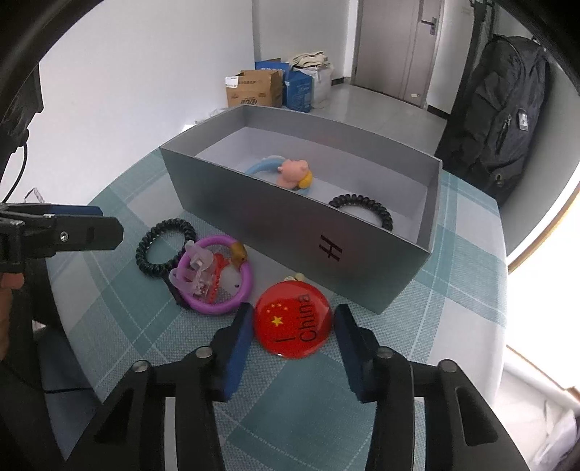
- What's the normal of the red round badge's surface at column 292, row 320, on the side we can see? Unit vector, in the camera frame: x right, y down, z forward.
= (0.00, -0.32, -0.95)
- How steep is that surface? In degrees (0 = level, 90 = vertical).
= 21 degrees
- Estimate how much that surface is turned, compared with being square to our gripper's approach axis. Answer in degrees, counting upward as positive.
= 29
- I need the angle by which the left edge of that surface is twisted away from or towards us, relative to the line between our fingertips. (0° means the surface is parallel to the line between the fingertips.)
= towards us by 1 degree
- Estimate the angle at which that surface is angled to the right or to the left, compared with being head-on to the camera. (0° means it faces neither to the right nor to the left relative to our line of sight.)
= to the right by 1 degree
